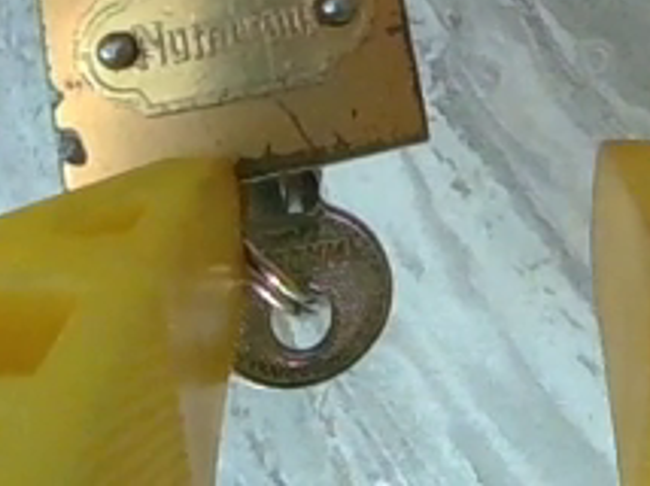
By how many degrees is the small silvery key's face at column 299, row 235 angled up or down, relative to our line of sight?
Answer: down by 6 degrees
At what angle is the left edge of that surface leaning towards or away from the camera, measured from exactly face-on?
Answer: towards by 2 degrees
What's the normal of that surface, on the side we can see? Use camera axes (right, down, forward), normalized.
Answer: [0.05, 0.11, -0.99]
